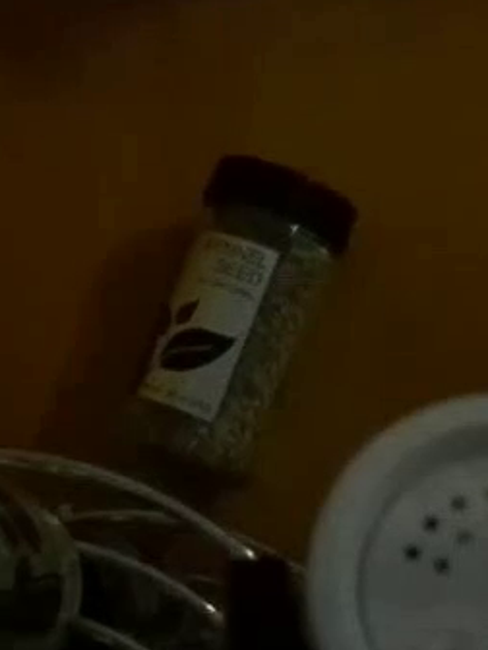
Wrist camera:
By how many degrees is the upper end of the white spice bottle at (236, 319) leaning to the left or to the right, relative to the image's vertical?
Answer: 20 deg right.
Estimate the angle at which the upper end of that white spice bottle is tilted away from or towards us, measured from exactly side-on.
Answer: 10 deg away.
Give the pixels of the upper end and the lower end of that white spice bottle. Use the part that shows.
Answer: (290, 168) and (184, 466)
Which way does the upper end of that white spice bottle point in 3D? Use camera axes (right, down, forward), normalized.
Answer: (0.33, -0.93, 0.16)
